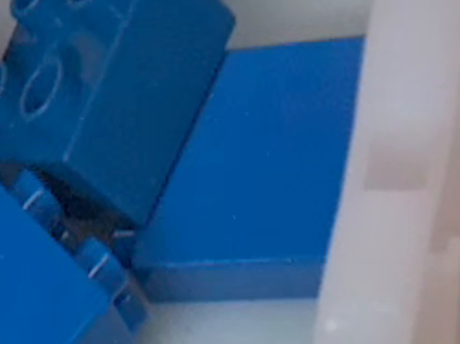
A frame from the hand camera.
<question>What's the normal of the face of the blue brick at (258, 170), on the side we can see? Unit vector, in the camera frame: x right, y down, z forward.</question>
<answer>[-0.16, -0.41, -0.90]</answer>
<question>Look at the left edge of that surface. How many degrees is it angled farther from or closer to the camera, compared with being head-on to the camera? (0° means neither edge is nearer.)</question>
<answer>Farther from the camera by 9 deg</answer>
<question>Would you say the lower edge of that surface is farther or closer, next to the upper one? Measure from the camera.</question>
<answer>Closer</answer>
